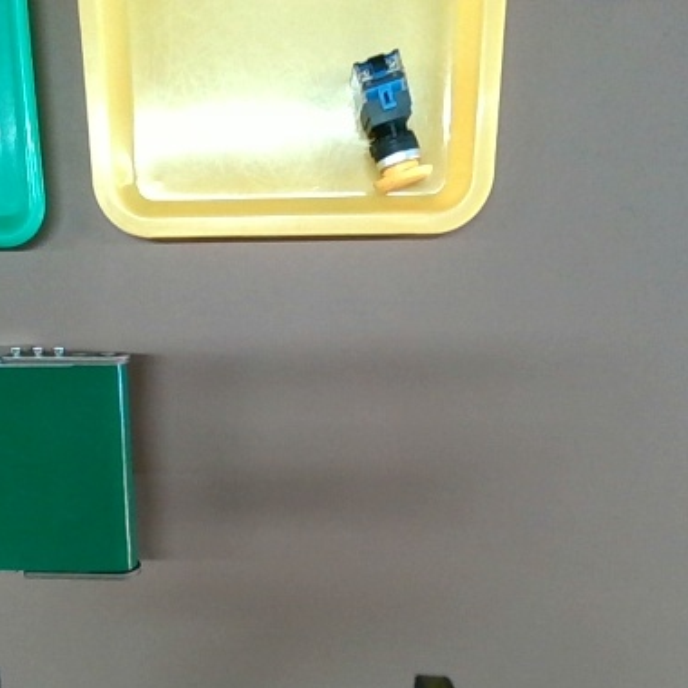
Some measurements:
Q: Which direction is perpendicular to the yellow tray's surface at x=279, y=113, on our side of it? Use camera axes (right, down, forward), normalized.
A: [0.07, 0.15, -0.99]
